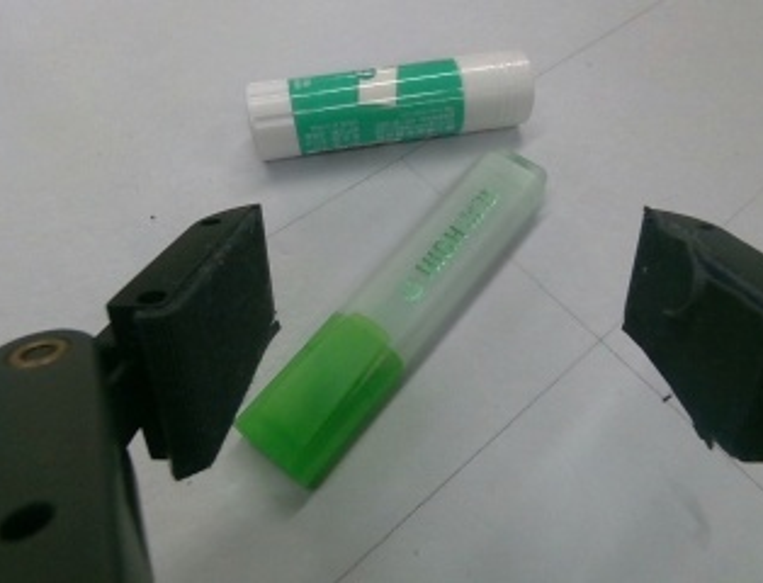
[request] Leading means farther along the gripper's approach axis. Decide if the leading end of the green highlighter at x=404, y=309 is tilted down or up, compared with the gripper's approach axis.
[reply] Up.
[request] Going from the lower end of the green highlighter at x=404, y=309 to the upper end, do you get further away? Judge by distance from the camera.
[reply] Yes.
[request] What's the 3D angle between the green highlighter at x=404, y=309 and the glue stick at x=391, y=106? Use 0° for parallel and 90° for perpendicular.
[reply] 41°.
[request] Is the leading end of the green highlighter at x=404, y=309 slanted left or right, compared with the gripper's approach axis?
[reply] Right.
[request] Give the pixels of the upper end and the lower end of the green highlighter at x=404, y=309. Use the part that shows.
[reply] x=530, y=159 and x=274, y=462
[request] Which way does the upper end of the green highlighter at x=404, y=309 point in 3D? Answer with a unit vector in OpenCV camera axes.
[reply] [0.61, -0.70, 0.37]
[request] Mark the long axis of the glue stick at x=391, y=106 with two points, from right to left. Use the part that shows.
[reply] x=534, y=86 and x=249, y=126
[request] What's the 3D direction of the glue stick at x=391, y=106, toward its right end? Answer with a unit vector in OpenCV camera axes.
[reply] [0.98, -0.18, 0.07]
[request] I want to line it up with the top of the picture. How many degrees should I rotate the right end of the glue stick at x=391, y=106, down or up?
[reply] Turn it 8° down.
